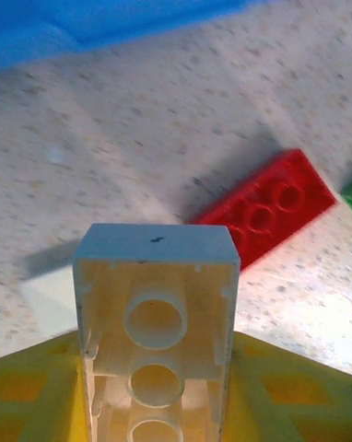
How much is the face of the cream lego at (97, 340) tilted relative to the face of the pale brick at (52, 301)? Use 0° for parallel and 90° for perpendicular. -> 7°
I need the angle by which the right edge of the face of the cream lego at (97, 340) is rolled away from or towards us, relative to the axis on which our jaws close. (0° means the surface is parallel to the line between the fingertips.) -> 4° towards us
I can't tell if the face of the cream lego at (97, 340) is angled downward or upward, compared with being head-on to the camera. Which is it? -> downward
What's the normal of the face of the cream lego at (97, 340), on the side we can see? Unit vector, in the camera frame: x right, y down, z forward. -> x=-0.02, y=0.27, z=-0.96
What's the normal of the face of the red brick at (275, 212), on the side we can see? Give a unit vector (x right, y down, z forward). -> x=0.00, y=0.15, z=-0.99
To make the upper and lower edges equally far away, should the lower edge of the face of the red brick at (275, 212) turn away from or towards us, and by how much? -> turn it 7° towards us
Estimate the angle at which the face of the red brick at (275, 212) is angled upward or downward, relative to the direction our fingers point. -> 19° upward
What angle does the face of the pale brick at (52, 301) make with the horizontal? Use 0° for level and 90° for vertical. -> 1°
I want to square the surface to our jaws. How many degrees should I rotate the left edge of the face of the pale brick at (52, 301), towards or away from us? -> turn it 1° away from us
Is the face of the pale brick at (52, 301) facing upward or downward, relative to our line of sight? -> downward
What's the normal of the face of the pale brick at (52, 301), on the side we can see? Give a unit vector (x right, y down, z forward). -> x=0.06, y=0.19, z=-0.98
